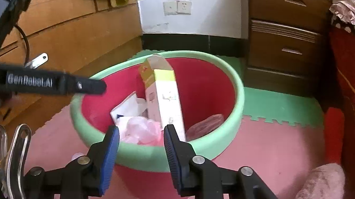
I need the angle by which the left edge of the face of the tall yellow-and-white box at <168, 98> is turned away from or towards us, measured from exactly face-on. towards us by 28°
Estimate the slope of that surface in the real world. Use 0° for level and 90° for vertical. 46°
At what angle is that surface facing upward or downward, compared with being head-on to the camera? upward by 18°
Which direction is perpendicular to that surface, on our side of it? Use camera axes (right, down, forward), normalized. [0.50, -0.28, -0.82]
